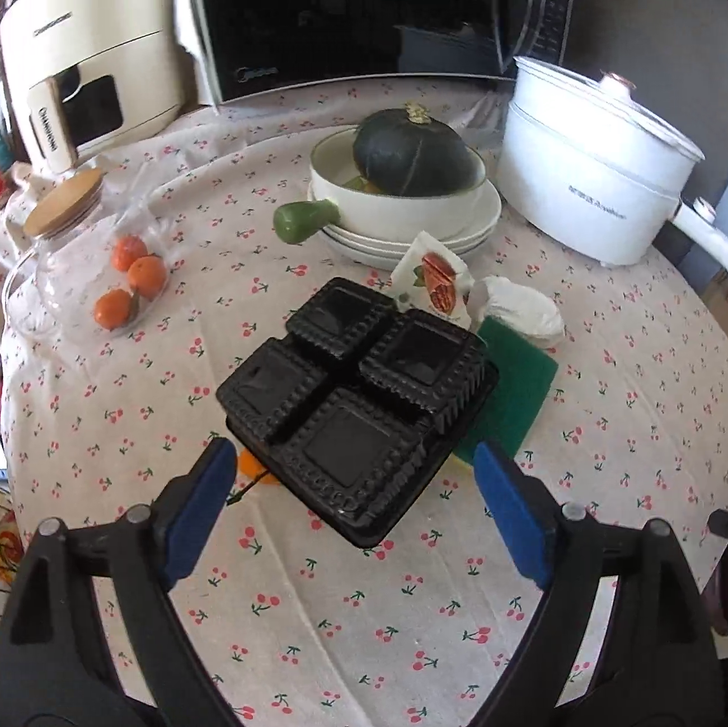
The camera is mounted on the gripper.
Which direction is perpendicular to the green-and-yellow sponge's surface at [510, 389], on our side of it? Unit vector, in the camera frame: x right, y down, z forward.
[0.02, -0.33, -0.94]
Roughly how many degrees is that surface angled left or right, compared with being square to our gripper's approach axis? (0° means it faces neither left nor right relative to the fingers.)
left by 2°
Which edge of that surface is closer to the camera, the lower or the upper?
the lower edge
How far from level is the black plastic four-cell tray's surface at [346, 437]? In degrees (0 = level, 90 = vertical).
5°
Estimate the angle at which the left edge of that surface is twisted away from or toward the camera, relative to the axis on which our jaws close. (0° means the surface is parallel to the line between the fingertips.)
away from the camera by 6°
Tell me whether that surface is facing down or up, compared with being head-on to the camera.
up
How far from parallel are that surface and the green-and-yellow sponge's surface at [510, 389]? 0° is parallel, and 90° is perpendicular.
10°
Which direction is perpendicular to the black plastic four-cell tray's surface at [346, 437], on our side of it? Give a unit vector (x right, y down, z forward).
[-0.07, -0.47, -0.88]
